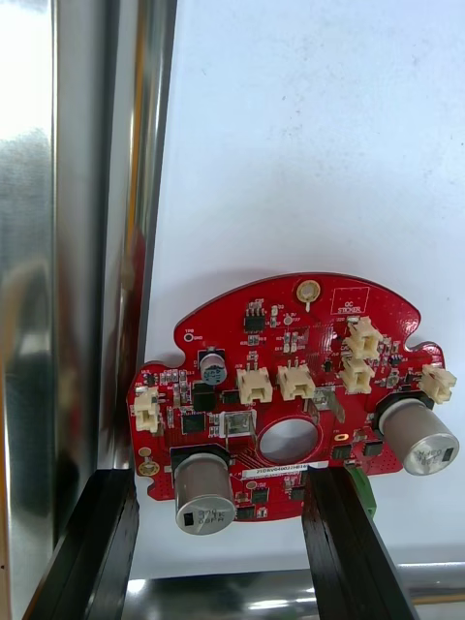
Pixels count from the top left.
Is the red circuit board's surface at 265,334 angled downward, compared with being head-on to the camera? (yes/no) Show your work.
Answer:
Normal (right, down, forward): x=0.18, y=0.46, z=-0.87
Result: yes
